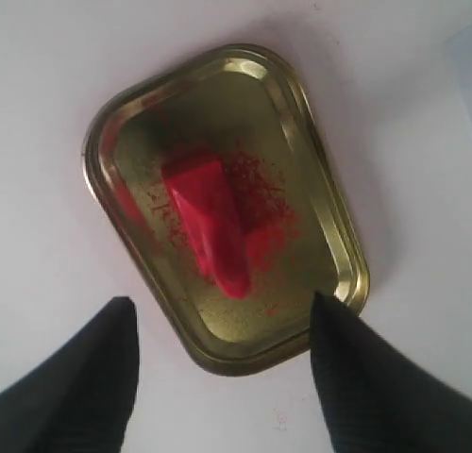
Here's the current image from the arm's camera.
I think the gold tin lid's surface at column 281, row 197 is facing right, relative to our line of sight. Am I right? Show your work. Normal (right, down, forward): (0.23, 0.37, -0.90)
Result: Yes.
